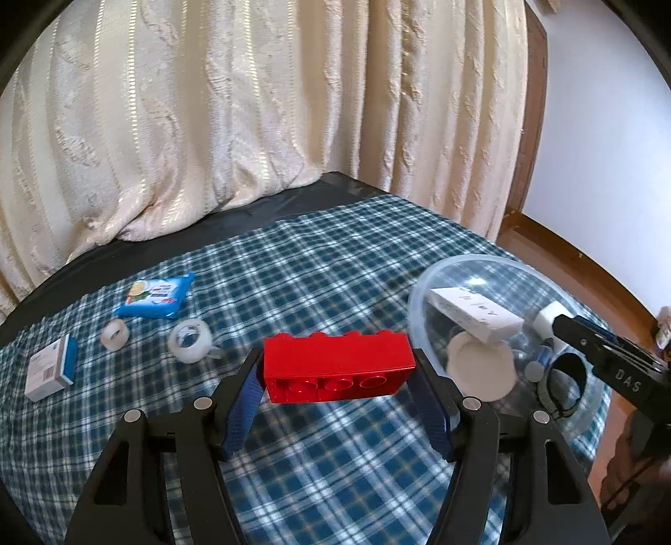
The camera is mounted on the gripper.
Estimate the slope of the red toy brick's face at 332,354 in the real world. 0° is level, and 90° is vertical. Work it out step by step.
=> Normal (right, down, forward): (0.09, -0.74, -0.67)
Up: (0.01, -0.78, -0.62)
Result: 6°
